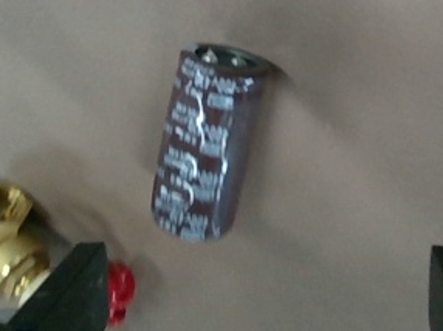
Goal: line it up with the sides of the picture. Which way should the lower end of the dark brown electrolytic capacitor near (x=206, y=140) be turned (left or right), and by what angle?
Turn it right by 11°
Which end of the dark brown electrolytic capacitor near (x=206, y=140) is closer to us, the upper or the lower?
Upper
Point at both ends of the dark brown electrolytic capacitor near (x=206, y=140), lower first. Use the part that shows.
(x=188, y=239) and (x=225, y=46)
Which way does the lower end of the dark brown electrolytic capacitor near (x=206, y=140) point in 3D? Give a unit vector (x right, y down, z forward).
[-0.17, 0.88, 0.44]
